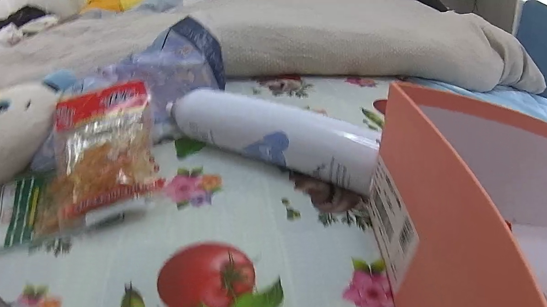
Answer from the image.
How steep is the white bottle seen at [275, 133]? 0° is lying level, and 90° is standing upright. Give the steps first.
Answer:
Ends: left [170, 107]; right [377, 169]
Axis, right to left (right, down, forward): [-0.88, -0.28, 0.39]
Up: [0.02, -0.85, -0.52]
Result: 1°
